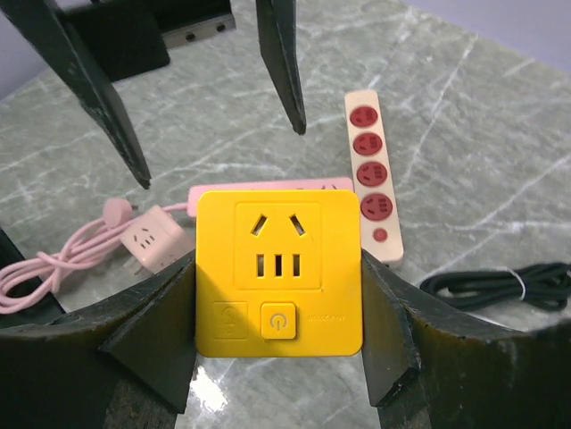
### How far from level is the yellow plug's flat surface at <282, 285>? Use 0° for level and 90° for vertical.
19 deg

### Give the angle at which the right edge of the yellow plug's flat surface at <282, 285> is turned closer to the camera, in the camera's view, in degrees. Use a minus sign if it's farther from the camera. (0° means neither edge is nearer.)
1

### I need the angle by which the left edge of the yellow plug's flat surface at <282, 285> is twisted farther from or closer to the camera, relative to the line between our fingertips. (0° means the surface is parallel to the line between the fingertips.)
1 deg closer

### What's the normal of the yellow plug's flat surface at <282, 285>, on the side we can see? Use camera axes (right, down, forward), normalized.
x=-0.01, y=-0.12, z=-0.99

